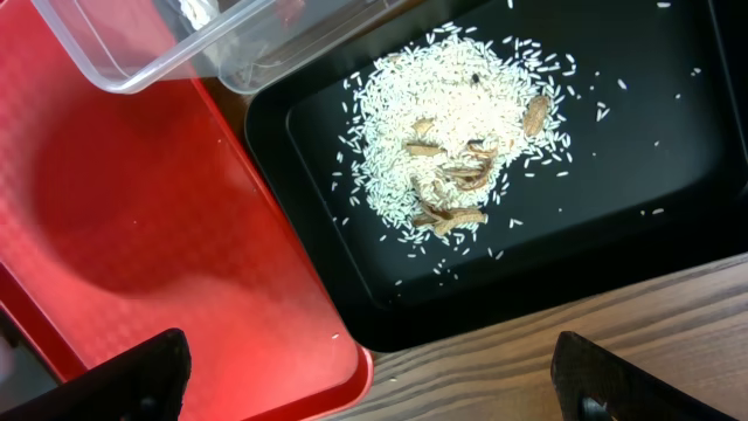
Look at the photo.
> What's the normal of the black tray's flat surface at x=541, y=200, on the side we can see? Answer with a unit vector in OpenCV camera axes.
(-0.17, 0.30, -0.94)
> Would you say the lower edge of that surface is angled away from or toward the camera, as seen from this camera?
Away from the camera.
